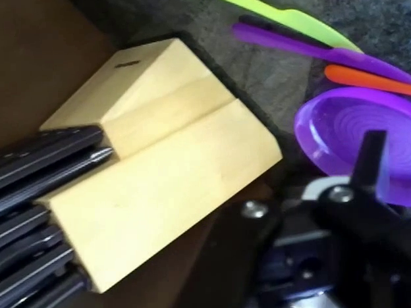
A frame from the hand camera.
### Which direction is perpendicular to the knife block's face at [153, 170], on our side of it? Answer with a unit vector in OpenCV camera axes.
x=0.55, y=-0.07, z=-0.83

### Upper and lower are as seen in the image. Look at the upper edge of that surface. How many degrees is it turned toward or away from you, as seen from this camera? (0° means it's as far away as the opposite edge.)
3 degrees away from me.

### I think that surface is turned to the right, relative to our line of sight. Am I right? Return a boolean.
True

